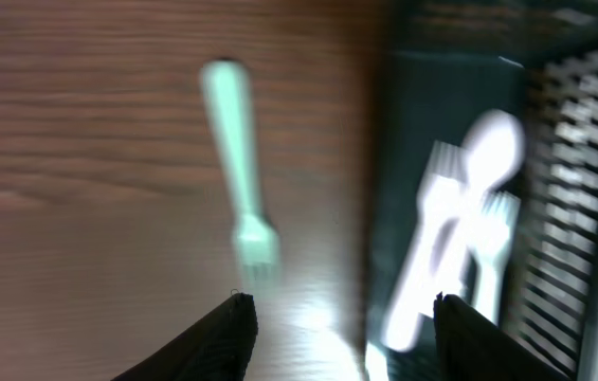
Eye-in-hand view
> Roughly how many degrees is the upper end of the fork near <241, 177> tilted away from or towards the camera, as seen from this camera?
towards the camera by 6°
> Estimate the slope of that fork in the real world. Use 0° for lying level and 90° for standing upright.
0°
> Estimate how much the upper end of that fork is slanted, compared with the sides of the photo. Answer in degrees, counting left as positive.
12
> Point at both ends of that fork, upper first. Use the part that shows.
<218, 61> and <264, 286>
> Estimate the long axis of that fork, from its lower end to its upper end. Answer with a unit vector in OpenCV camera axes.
[-0.17, -0.97, -0.16]
